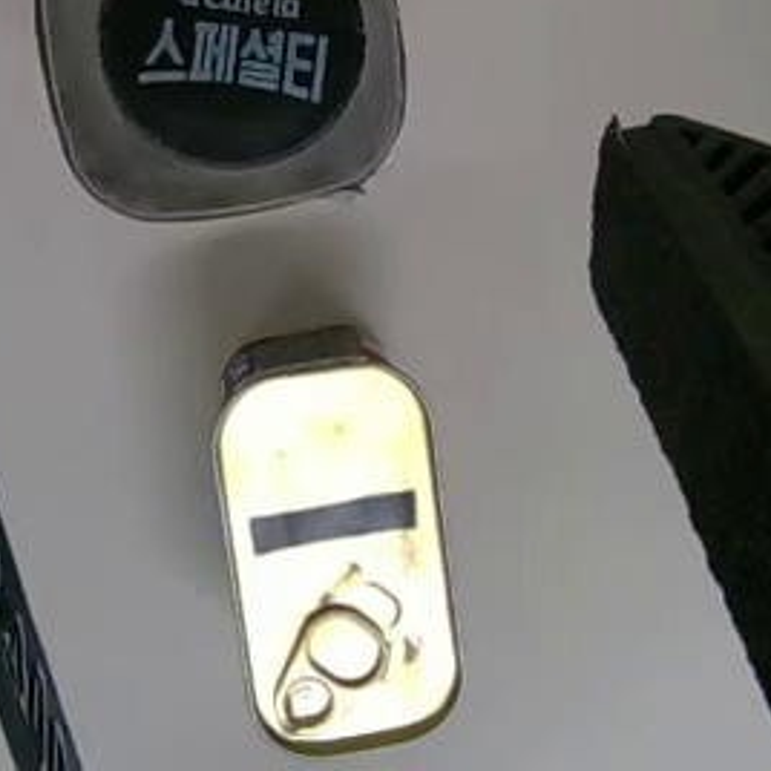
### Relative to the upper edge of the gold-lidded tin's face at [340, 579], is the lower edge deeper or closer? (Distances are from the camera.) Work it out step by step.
Normal (right, down, forward): x=0.15, y=0.29, z=-0.95
Result: deeper

